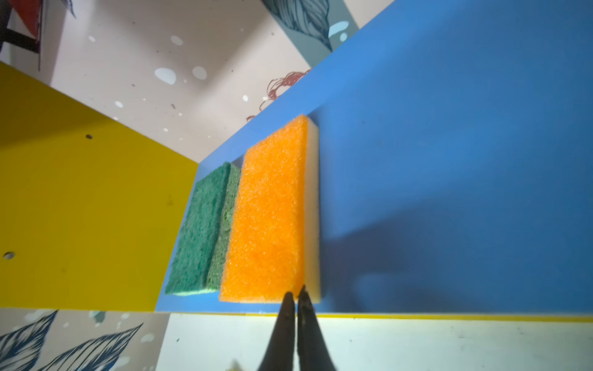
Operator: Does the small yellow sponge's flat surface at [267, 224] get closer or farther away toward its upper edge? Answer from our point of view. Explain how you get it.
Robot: Normal (right, down, forward): [-0.65, -0.37, -0.67]
Result: Farther away
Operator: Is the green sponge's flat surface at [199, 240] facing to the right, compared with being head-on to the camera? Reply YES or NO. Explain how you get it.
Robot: Normal (right, down, forward): [-0.64, -0.39, -0.66]
Result: NO
